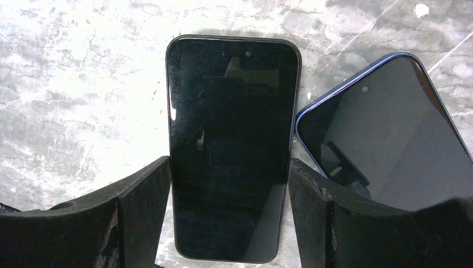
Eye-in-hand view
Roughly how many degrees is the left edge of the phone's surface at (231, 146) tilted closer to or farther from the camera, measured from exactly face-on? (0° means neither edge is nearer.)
3° farther.

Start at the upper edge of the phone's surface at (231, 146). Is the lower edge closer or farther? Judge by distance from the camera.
Farther.

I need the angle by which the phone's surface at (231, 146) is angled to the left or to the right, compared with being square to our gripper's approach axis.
0°.

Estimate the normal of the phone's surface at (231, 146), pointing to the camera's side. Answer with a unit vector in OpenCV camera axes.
(-0.03, 0.32, -0.95)

